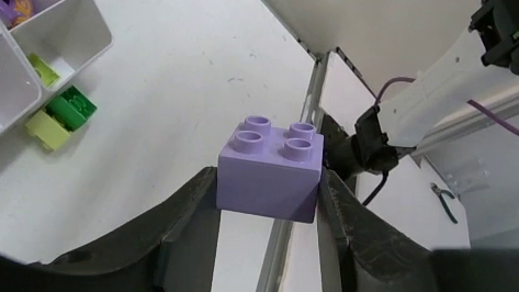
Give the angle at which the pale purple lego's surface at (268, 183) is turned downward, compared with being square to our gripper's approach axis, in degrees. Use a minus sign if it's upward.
-33
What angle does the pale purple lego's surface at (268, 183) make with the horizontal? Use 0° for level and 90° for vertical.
71 degrees.
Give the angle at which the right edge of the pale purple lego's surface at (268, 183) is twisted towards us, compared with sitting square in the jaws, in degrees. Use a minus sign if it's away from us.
5
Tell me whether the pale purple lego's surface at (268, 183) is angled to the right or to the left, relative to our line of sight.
To the left.
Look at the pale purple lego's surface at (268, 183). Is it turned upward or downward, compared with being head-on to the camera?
Downward.
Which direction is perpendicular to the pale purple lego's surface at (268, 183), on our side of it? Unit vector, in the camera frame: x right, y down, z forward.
x=-0.15, y=0.34, z=-0.93
